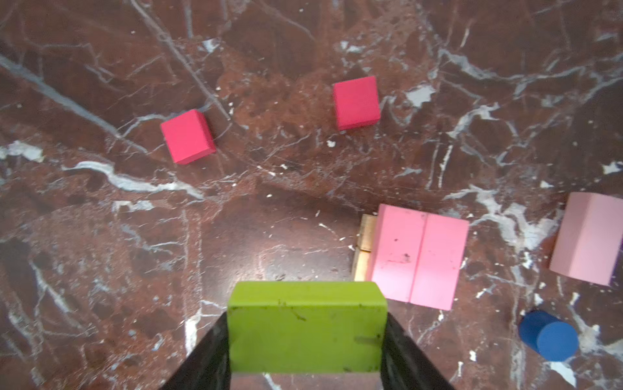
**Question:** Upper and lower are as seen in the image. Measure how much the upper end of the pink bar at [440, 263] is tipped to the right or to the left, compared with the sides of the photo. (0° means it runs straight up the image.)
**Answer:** to the right by 14 deg

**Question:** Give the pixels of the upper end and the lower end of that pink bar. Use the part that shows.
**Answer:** [451, 217] and [428, 310]

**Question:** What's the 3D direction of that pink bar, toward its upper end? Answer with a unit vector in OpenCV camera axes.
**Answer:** x=0.21, y=-0.98, z=-0.06

